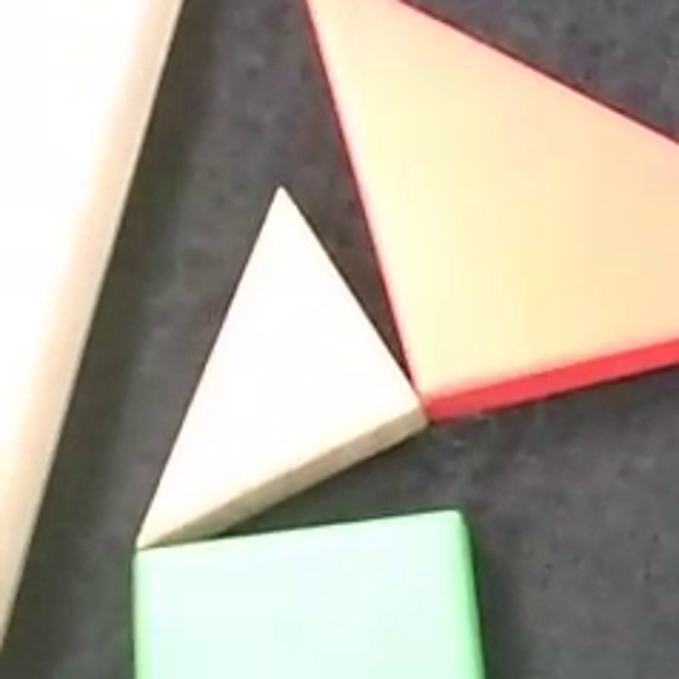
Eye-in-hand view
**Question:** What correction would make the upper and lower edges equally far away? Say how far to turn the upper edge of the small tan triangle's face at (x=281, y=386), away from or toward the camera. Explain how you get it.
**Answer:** Normal (right, down, forward): x=-0.15, y=-0.42, z=-0.90
Result: Turn it toward the camera by 23 degrees

